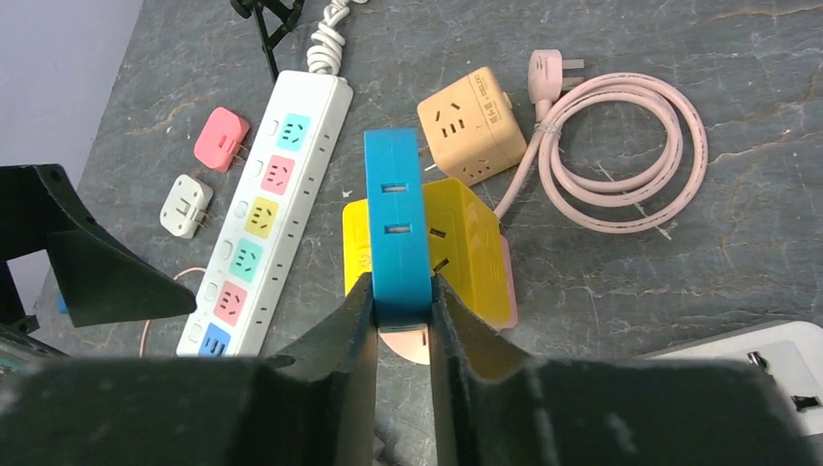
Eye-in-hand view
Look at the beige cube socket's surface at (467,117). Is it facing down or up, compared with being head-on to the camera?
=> up
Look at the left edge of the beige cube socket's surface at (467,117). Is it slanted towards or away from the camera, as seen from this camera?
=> away from the camera
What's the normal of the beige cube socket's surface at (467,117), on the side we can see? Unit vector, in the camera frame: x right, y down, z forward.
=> [-0.46, -0.17, -0.87]
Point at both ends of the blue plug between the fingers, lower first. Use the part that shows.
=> (405,329) and (391,128)
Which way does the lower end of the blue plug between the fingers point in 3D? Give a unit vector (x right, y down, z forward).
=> [0.08, 0.97, -0.22]
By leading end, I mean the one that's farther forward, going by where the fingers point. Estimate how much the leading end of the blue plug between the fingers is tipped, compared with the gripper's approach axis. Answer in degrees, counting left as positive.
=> 5
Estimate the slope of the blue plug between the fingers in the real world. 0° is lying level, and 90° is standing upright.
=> 2 degrees
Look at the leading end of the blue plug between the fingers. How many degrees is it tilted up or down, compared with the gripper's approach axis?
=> 26 degrees up
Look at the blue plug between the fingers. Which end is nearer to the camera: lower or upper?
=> the lower end
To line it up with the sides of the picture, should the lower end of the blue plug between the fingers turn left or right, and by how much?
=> turn it 4 degrees left
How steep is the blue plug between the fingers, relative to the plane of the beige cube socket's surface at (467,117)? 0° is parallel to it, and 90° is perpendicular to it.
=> 0 degrees
